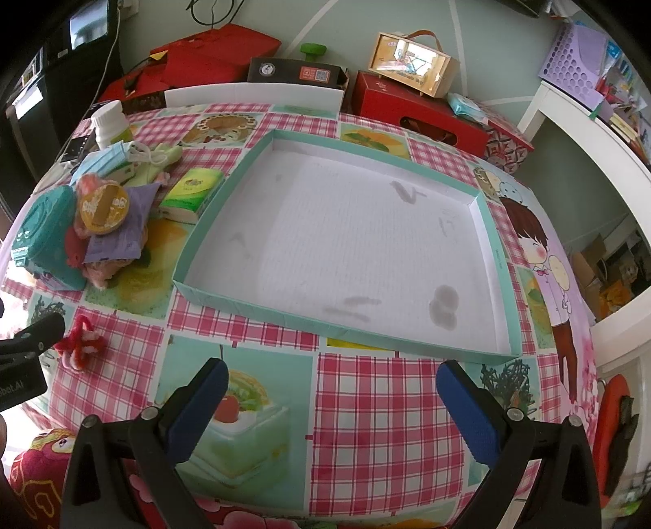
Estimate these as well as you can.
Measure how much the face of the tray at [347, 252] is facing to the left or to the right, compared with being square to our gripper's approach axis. Right by 13°.
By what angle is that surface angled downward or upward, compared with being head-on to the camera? Up by 37°.
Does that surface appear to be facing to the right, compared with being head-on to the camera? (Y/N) Y
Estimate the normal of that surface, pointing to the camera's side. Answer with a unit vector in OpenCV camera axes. (0.15, -0.55, -0.82)
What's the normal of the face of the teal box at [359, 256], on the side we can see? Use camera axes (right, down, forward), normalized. (0.15, -0.55, -0.82)
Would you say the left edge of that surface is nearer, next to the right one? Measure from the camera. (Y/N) Y
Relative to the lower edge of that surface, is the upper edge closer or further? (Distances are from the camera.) Further.
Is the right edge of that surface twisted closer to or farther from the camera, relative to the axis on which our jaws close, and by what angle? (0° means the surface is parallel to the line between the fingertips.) Farther by 9°.
